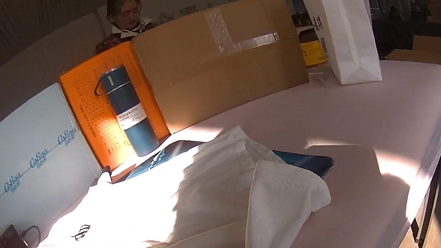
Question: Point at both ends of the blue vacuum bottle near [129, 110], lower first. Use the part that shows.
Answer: [150, 152] and [110, 69]

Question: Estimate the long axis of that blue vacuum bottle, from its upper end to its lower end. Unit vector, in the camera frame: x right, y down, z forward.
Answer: [0.35, 0.89, 0.28]

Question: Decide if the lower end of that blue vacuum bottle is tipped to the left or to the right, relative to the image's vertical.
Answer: right

